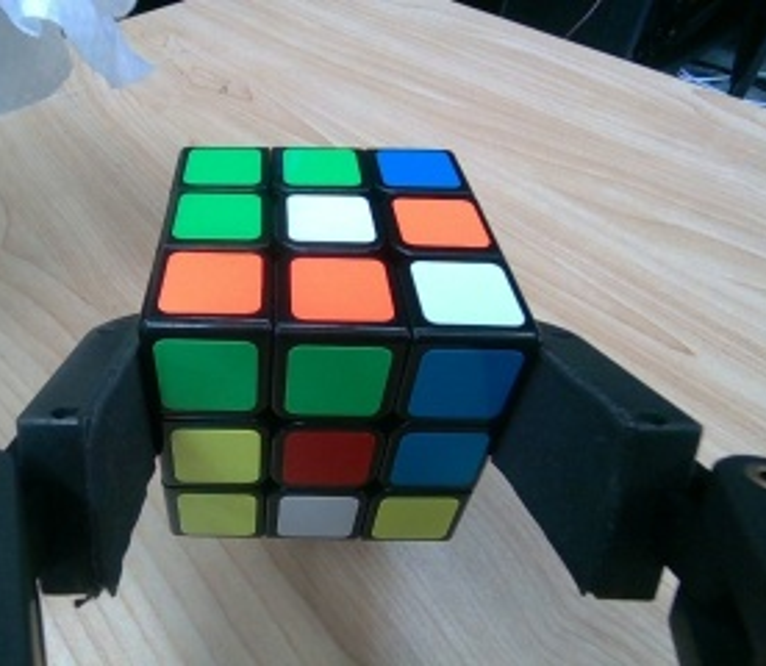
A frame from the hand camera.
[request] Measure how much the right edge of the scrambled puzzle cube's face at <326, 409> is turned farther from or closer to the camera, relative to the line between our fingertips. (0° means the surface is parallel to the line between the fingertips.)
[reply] 0 degrees
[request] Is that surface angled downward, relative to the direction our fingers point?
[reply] yes
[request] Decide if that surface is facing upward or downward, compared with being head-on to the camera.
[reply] downward
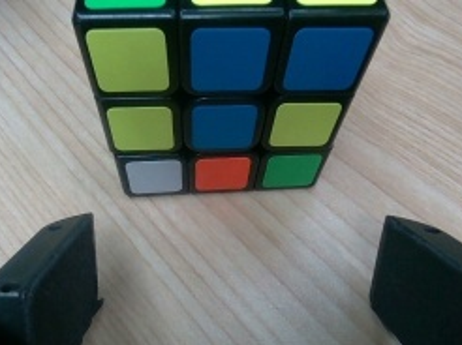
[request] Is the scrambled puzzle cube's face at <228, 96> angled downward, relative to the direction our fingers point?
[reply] yes
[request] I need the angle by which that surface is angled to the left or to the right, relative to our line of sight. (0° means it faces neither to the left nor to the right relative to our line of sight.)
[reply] 6 degrees to the right
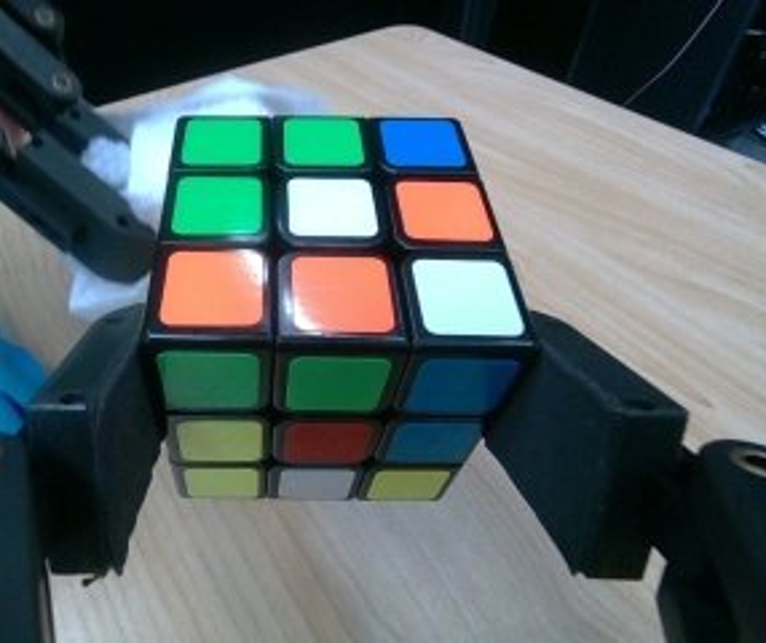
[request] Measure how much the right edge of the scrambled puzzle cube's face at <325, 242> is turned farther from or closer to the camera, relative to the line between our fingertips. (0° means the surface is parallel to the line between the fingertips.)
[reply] 1 degree farther from the camera
